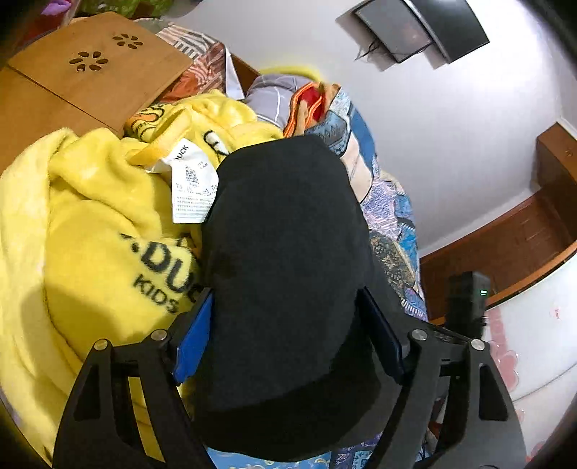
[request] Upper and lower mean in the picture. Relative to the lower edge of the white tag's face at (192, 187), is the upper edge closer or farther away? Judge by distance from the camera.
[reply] Farther away
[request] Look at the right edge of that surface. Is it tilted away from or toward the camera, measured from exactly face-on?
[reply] Away
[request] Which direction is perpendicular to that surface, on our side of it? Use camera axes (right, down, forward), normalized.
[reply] [0.82, -0.25, -0.52]
